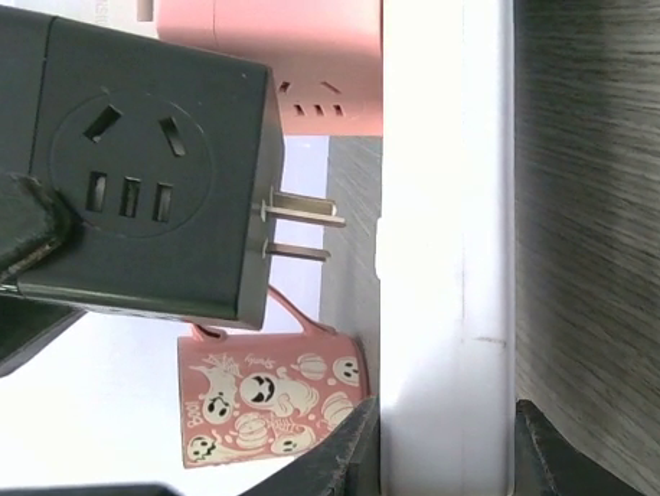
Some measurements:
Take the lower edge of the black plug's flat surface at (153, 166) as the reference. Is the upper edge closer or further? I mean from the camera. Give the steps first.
Normal (right, down, forward): [0.06, -0.16, -0.99]
Result: further
